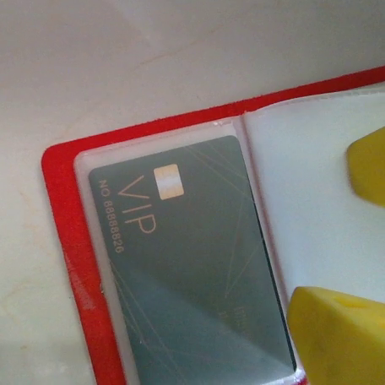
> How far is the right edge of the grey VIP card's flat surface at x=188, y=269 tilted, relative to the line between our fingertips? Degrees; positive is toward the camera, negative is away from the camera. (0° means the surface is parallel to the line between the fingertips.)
-1
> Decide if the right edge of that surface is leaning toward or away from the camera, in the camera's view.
Away from the camera.
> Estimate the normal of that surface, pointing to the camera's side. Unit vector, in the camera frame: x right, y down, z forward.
[0.23, -0.05, -0.97]
